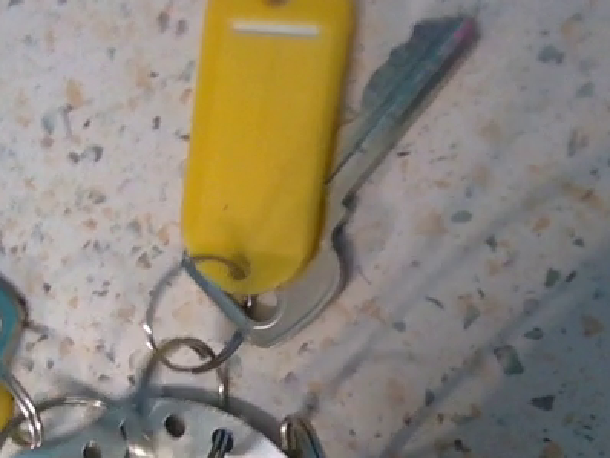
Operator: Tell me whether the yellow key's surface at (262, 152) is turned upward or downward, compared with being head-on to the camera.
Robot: Upward
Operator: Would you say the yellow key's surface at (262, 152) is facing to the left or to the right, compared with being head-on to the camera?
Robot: To the left
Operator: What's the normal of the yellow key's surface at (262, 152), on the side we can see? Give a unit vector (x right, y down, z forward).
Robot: x=-0.38, y=-0.08, z=-0.92
